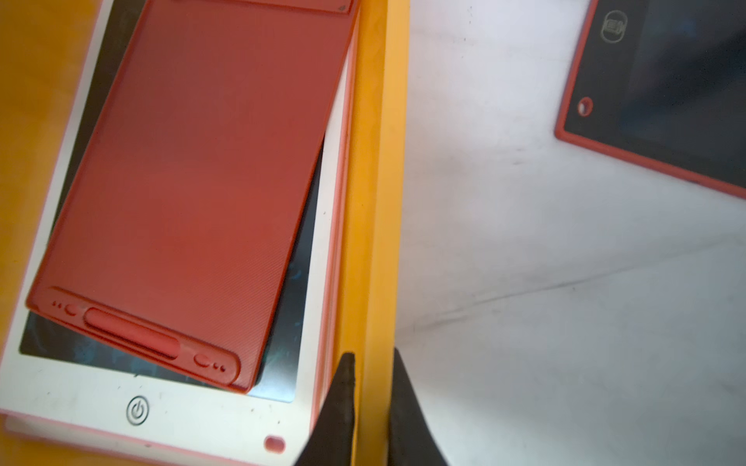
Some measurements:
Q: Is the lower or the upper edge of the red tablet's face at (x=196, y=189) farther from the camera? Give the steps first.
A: Normal (right, down, forward): (-0.06, -0.13, -0.99)
Result: Upper.
